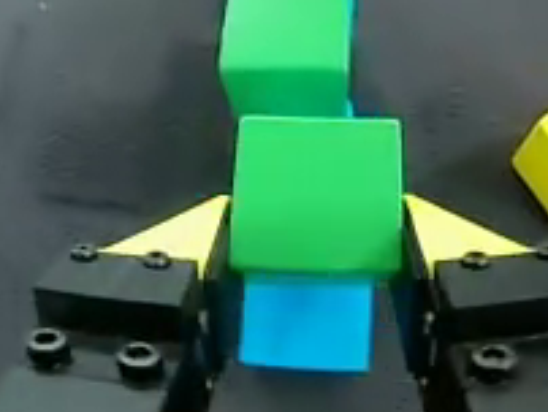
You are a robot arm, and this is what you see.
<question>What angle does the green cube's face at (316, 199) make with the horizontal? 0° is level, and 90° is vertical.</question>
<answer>7°</answer>
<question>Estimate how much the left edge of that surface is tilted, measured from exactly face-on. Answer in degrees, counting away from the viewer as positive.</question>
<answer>0</answer>
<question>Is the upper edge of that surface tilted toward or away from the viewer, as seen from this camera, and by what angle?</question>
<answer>away by 11°</answer>
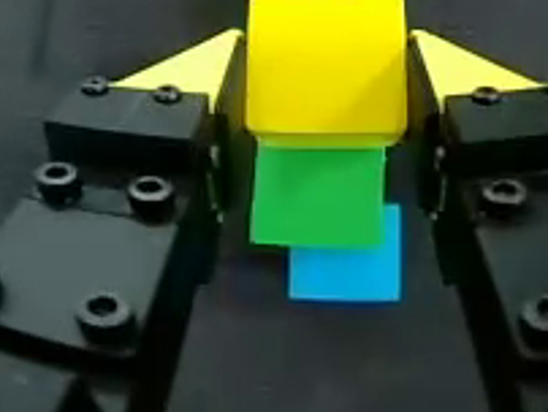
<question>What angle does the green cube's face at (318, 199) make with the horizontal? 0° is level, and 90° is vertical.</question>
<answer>0°</answer>
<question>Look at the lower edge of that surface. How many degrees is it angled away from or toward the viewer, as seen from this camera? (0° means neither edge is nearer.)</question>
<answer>toward by 1°</answer>
